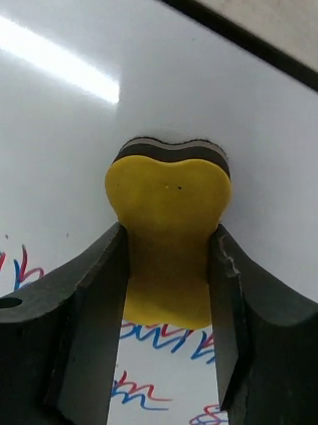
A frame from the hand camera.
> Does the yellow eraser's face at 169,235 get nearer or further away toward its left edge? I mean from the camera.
further away
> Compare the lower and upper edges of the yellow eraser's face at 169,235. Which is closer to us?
the upper edge
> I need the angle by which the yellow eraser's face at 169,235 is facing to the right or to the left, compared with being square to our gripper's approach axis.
5° to the left
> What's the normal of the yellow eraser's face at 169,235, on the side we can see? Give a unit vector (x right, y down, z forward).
[-0.15, 0.51, -0.85]
